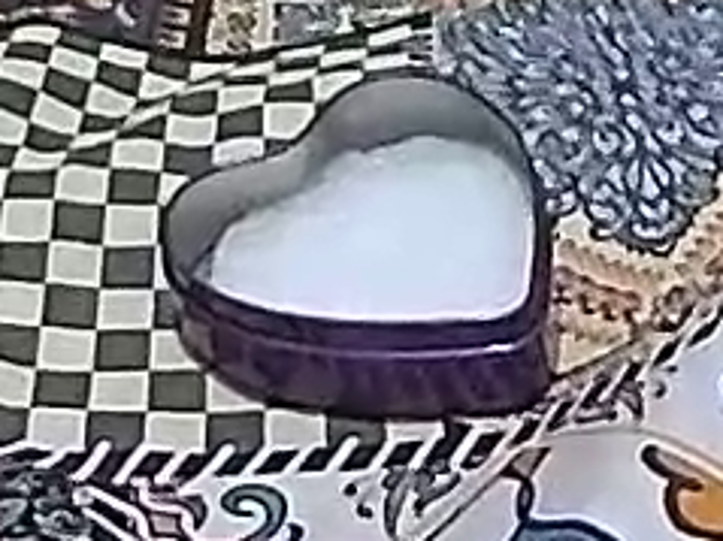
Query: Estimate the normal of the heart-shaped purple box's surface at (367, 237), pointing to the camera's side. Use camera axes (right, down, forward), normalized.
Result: x=-0.16, y=-0.73, z=-0.67
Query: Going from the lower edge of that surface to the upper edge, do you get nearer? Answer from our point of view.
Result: no
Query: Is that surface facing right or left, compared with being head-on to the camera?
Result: left
